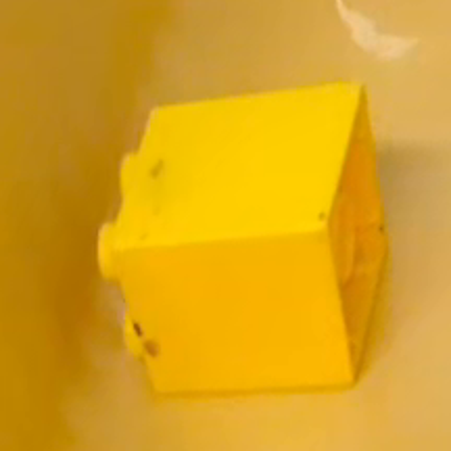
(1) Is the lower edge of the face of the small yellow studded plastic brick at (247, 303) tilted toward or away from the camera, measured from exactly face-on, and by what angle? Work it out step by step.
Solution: Normal (right, down, forward): (-0.17, 0.60, -0.78)
Result: 40° away from the camera
